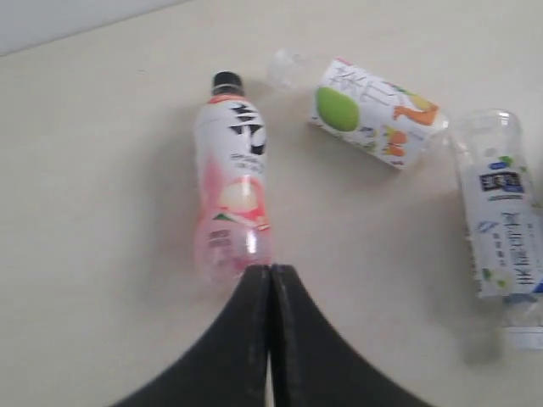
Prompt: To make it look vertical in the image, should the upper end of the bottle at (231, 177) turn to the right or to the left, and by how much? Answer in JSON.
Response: {"turn": "right", "degrees": 2}

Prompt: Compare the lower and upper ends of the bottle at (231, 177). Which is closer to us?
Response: the lower end

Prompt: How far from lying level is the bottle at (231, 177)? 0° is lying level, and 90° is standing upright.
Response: 0°

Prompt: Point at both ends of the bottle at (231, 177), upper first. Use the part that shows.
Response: (227, 71) and (235, 281)

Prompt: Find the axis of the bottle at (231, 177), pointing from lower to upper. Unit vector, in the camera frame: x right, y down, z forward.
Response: [-0.07, -0.92, 0.38]

